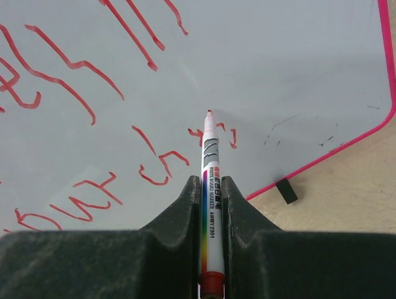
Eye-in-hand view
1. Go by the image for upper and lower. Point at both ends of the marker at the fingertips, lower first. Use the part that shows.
[212, 298] and [210, 110]
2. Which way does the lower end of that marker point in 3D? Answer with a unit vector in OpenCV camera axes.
[-0.03, 0.52, -0.85]
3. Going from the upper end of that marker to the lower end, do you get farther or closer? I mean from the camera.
closer
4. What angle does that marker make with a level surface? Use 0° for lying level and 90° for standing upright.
33 degrees
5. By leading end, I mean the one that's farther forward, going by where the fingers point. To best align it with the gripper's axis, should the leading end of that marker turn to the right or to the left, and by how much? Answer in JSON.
{"turn": "right", "degrees": 1}
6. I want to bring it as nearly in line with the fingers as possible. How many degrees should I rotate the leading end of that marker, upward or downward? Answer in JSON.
{"turn": "up", "degrees": 14}
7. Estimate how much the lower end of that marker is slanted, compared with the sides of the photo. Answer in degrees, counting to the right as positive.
1
